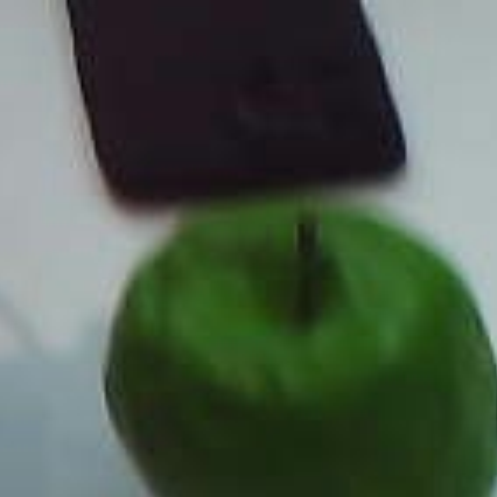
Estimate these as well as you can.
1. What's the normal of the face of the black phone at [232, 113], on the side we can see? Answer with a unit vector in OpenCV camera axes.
(-0.18, -0.77, -0.61)
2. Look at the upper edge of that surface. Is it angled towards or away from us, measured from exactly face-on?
Away from us
